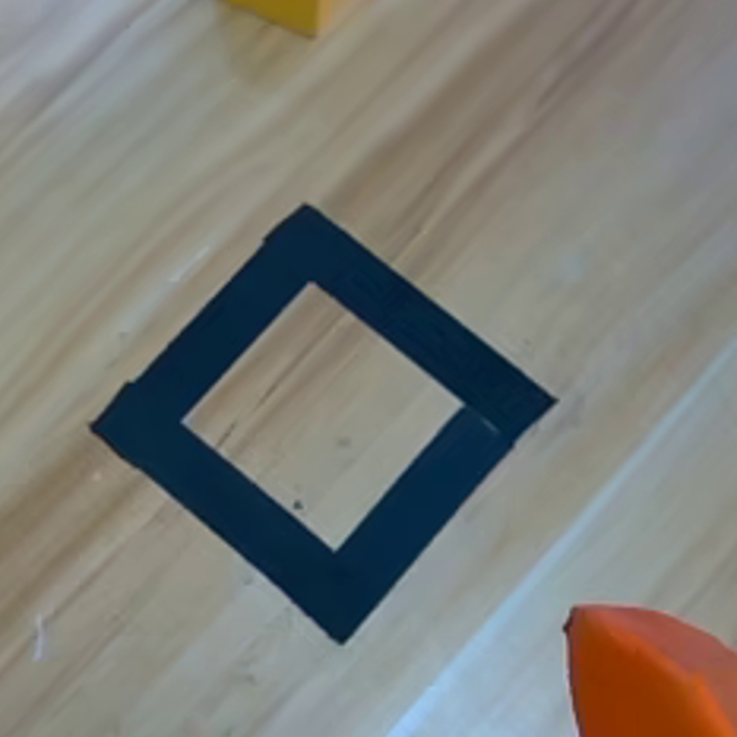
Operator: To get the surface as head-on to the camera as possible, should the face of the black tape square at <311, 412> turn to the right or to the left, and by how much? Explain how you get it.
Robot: Normal (right, down, forward): x=0.10, y=-0.38, z=-0.92
Result: turn it to the left by 4°
